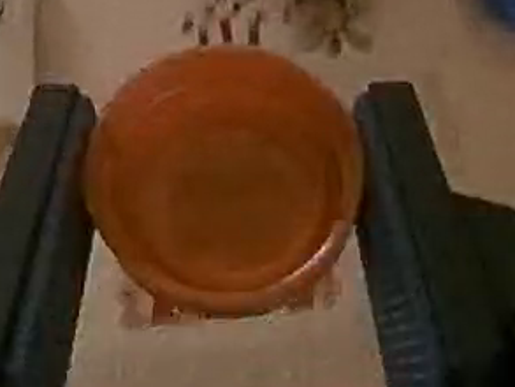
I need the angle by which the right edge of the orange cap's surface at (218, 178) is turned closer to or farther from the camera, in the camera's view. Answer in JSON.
{"direction": "farther", "degrees": 5}
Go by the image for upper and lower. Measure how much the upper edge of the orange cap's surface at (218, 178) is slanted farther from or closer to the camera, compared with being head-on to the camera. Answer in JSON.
{"direction": "farther", "degrees": 9}
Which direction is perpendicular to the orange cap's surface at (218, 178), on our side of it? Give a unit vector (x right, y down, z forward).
(0.12, -0.15, -0.98)
